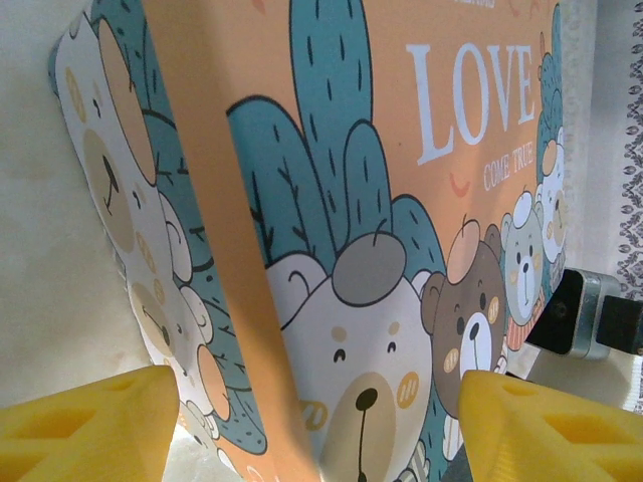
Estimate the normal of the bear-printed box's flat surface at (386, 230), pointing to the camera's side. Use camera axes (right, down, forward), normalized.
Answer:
(0.70, 0.06, -0.71)
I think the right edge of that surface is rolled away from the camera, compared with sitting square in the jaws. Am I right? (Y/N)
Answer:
Y
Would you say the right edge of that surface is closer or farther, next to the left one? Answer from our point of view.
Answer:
farther
